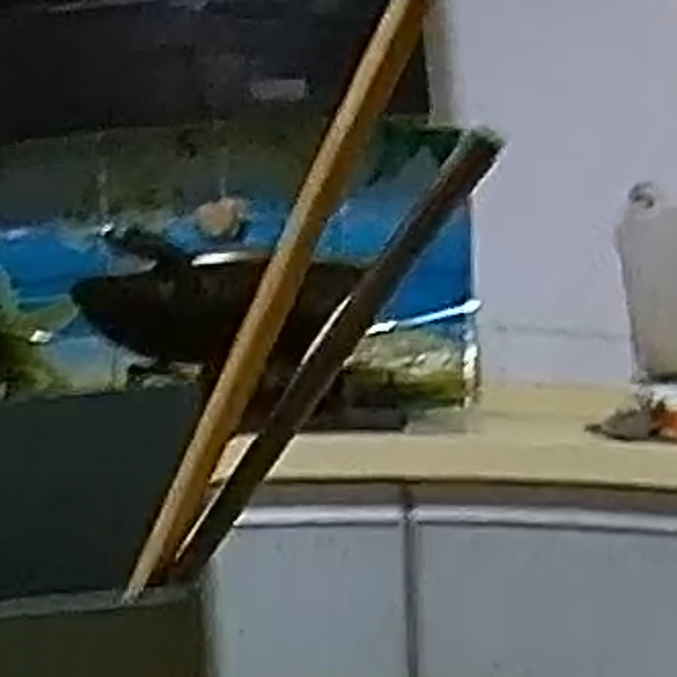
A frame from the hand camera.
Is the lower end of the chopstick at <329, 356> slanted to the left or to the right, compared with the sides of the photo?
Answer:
Left
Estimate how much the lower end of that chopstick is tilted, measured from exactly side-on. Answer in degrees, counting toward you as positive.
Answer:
-5
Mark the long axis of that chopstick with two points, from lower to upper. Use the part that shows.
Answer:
<171, 590> and <492, 132>
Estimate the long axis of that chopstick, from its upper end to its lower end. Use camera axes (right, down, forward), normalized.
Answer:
x=-0.55, y=0.83, z=0.07
